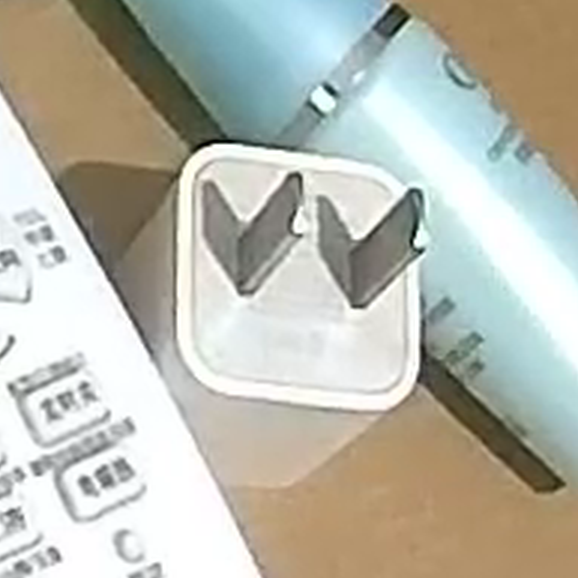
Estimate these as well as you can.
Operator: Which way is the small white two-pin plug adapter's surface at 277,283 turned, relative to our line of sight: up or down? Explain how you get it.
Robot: Normal (right, down, forward): [0.33, -0.25, -0.91]
Result: up
